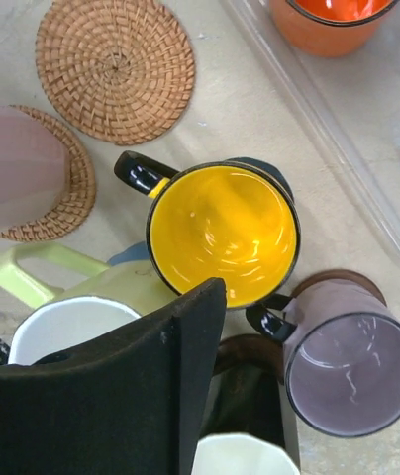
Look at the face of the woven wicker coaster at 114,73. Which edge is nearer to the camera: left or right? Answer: Right
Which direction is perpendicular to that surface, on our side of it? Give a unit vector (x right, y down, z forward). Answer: (-0.20, 0.17, -0.96)
